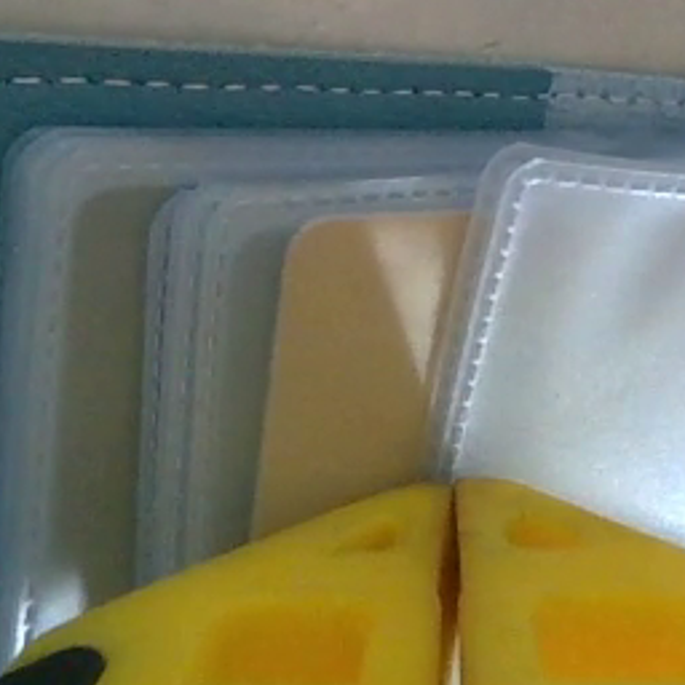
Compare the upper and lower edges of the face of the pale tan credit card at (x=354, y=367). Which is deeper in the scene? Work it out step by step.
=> Normal (right, down, forward): (0.41, 0.43, -0.81)
Result: The lower edge.
